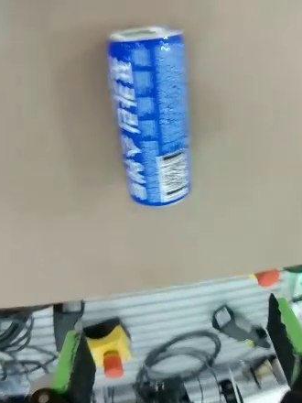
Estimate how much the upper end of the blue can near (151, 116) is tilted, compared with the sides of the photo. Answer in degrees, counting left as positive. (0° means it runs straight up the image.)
9

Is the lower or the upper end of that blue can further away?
lower

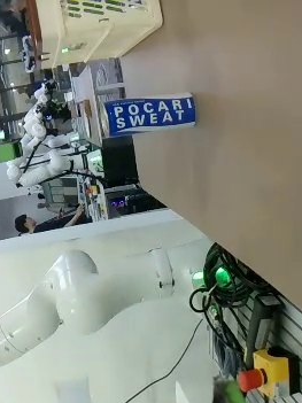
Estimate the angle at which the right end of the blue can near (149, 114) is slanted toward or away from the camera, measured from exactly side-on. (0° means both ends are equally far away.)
16° away

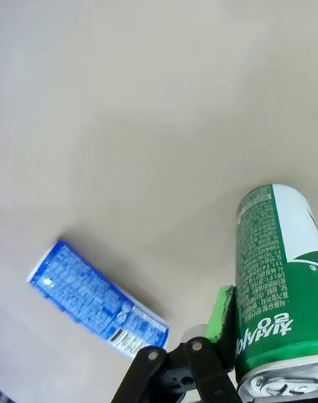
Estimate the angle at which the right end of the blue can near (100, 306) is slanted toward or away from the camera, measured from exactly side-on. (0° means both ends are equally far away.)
13° away

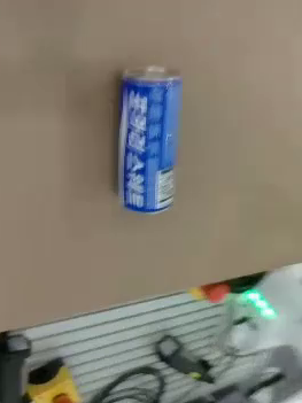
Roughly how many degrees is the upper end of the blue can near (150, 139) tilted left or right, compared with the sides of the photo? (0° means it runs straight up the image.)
3° right

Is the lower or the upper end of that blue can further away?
lower

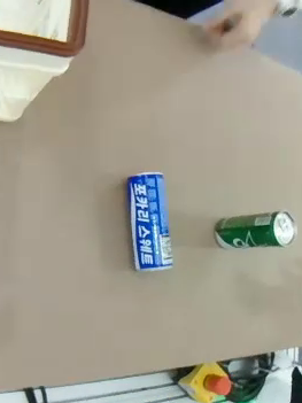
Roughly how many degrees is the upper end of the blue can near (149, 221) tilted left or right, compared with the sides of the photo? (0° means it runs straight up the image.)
7° left

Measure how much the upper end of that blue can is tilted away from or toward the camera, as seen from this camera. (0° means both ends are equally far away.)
3° away

